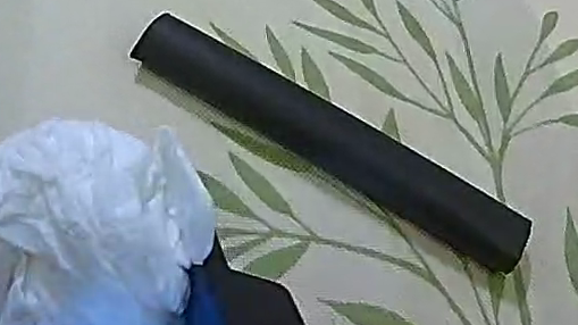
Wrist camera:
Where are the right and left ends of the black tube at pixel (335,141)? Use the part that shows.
(522,257) and (142,28)
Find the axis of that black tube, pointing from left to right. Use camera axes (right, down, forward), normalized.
(0.85, 0.52, -0.07)
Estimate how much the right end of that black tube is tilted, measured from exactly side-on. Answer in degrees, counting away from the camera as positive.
-1
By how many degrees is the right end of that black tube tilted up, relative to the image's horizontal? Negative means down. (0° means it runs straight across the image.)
-31
